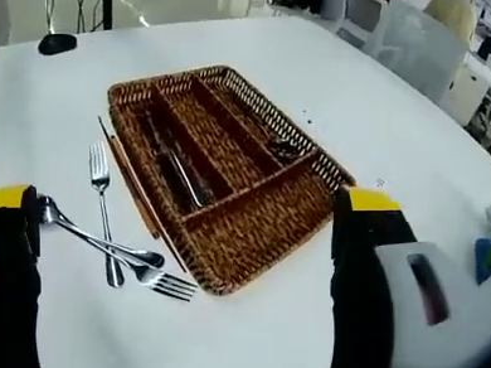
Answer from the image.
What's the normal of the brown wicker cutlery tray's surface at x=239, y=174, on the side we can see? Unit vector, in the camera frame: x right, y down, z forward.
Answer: (0.28, -0.54, -0.80)
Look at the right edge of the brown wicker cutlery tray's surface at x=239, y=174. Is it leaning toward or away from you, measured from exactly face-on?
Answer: away from me
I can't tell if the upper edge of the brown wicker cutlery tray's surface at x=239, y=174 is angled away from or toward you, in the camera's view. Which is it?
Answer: away from me
